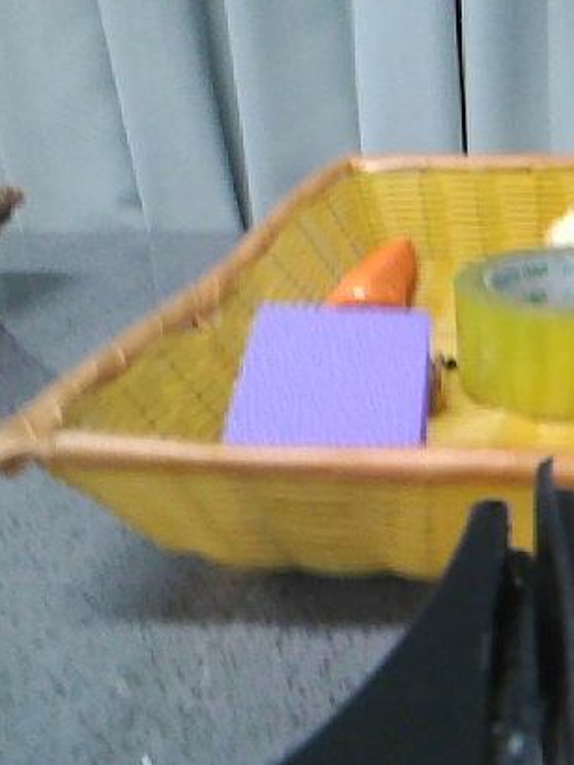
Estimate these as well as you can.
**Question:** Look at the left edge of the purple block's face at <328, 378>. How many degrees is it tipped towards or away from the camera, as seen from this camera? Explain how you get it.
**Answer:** Normal (right, down, forward): x=-0.08, y=-0.66, z=-0.75
Result: 4° away

